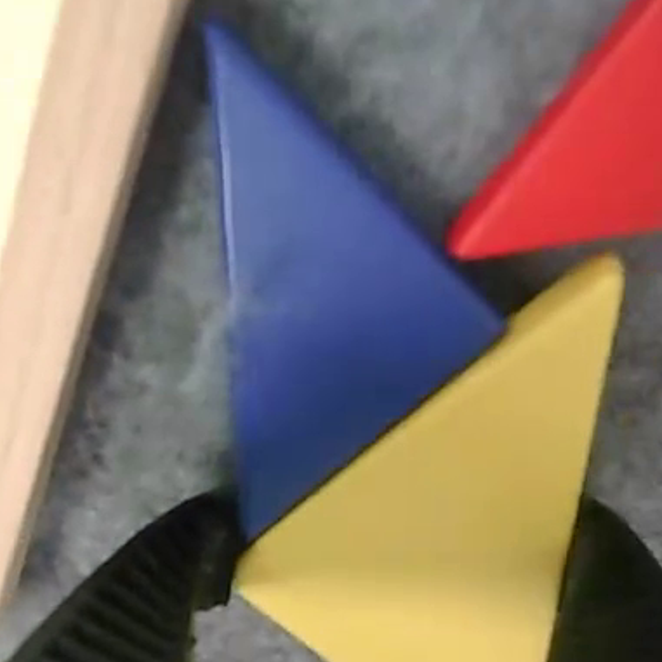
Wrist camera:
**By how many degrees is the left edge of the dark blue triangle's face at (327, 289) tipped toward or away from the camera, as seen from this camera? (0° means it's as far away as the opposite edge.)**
Away by 5 deg

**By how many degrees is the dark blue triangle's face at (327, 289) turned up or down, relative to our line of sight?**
Down by 22 deg

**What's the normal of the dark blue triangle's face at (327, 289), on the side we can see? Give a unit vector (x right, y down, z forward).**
[-0.07, 0.43, -0.90]

